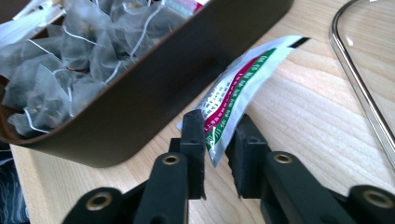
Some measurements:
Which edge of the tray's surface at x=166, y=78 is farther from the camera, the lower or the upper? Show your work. Normal (right, down, forward): (0.64, 0.60, -0.48)
Result: lower
